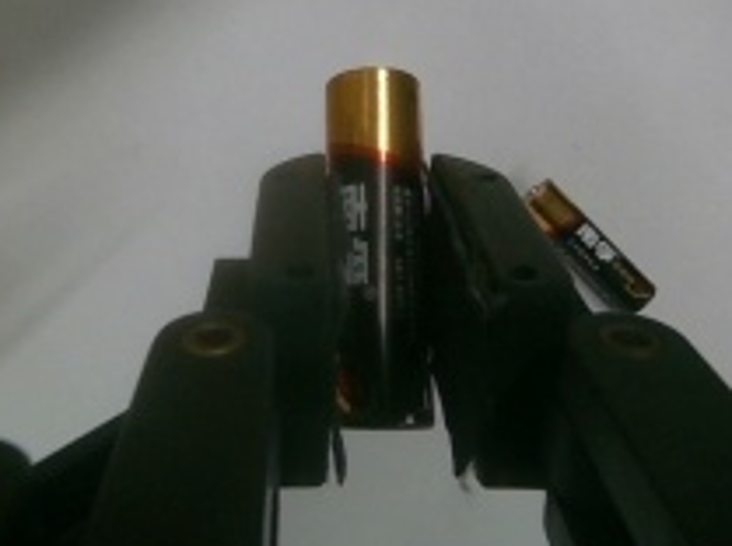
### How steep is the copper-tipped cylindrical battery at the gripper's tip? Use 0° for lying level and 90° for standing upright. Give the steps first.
Ends: upper 377,67; lower 385,425
Axis, lower to upper (right, down, forward): [-0.02, -1.00, 0.00]
Up: [0.35, -0.19, -0.92]
Result: 11°

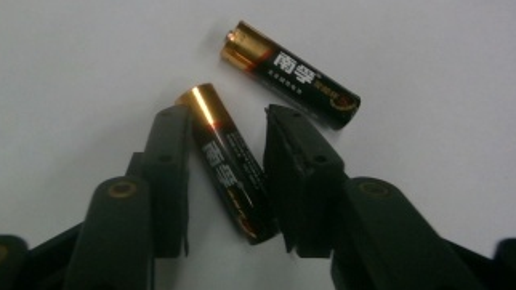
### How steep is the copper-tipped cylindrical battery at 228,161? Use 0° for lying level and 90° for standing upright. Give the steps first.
Ends: lower 264,240; upper 195,87
Axis, upper to lower (right, down, forward): [0.42, 0.90, -0.09]
Up: [0.35, -0.22, -0.91]
Result: 2°

